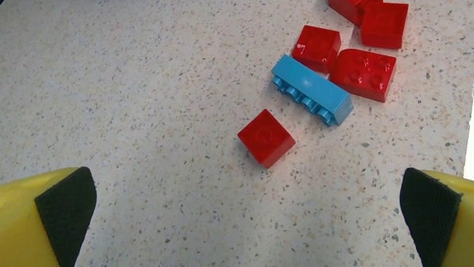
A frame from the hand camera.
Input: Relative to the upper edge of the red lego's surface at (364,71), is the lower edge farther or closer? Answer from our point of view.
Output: Closer
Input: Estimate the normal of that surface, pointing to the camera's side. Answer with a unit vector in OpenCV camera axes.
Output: x=-0.38, y=-0.26, z=-0.89
